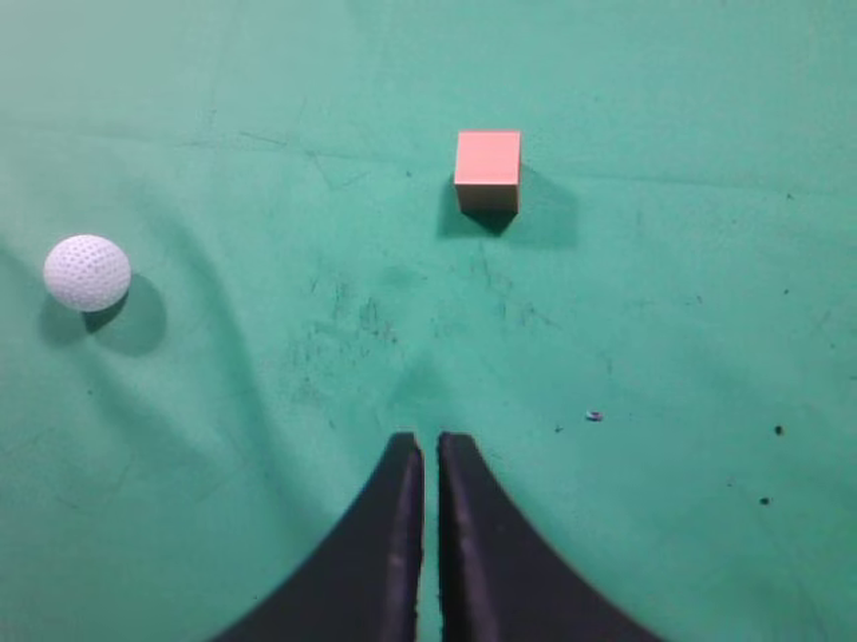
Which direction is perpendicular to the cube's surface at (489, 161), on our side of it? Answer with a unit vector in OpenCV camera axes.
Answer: x=-0.18, y=-0.32, z=-0.93
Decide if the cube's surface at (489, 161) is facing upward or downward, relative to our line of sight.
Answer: upward
